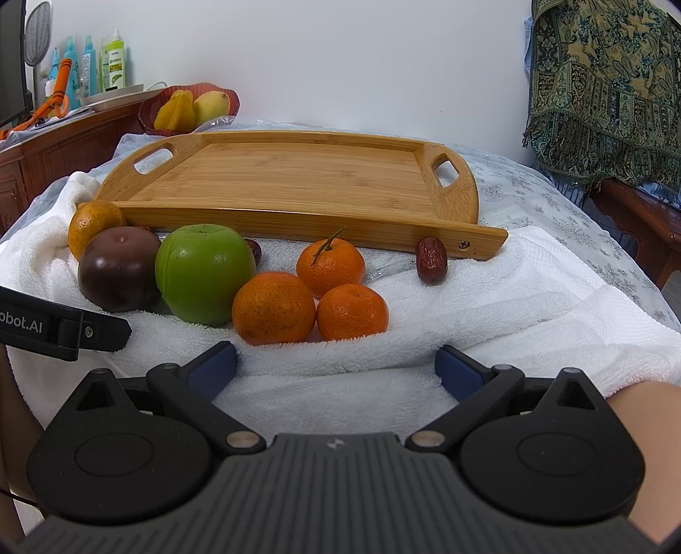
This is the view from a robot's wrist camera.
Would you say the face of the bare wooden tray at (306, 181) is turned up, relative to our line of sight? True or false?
true
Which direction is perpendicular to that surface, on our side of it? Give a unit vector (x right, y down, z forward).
[0.04, -0.79, -0.61]
